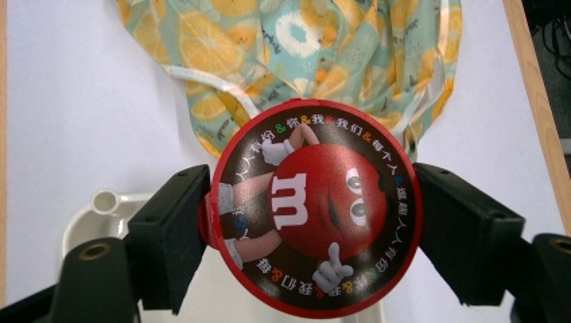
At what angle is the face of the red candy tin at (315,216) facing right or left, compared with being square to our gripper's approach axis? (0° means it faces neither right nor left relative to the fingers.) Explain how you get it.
Normal (right, down, forward): (0.05, -0.07, -1.00)
Fingers: (-0.01, -0.31, 0.95)
Result: Right by 3 degrees
